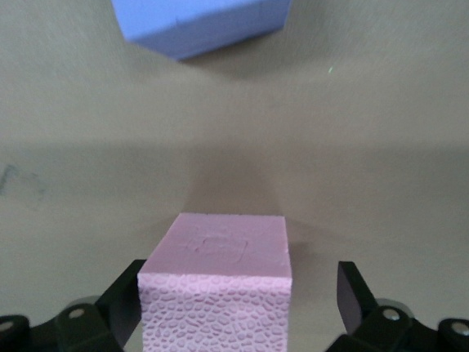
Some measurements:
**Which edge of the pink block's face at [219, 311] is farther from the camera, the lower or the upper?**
lower

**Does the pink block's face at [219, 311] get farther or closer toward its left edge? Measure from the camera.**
farther

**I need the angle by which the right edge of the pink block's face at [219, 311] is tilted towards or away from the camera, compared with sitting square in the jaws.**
2° towards

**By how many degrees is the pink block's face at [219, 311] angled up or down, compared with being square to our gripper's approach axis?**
6° down

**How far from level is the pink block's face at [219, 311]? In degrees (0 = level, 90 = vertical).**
2°

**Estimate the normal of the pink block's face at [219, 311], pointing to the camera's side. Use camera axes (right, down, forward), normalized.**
x=-0.12, y=0.23, z=-0.96

